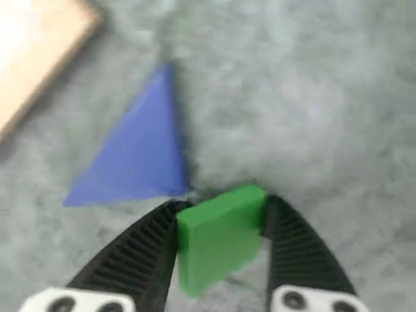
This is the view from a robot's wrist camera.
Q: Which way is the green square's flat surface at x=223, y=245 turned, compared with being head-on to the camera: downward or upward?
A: down
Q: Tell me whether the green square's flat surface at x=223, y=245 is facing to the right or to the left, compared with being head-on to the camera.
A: right
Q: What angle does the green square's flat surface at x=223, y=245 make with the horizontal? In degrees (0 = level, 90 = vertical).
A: 30°
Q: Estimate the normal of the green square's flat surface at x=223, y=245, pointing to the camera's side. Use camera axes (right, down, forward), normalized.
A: (0.53, 0.39, -0.75)
